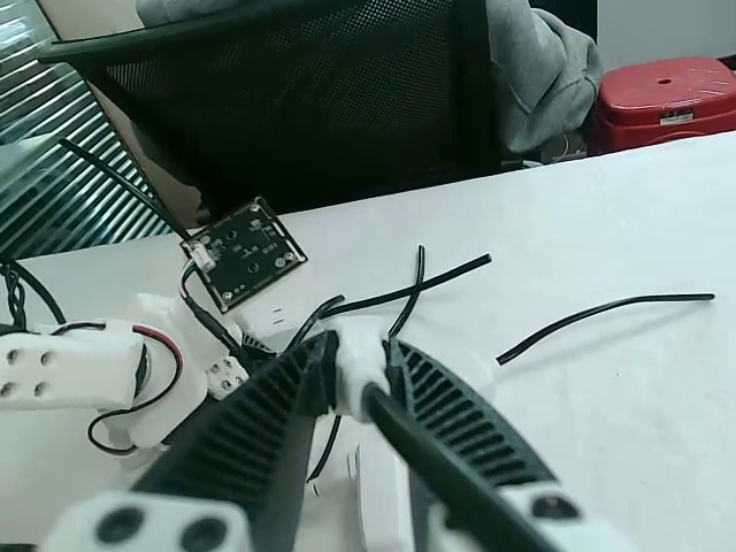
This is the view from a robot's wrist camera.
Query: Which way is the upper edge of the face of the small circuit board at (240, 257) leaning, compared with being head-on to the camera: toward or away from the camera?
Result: Away from the camera
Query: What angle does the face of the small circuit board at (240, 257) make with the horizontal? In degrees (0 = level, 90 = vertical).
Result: 36 degrees
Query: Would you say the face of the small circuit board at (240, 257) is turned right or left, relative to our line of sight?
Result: Left
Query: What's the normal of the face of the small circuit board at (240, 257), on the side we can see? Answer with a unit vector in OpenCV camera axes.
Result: (-0.23, -0.23, -0.95)
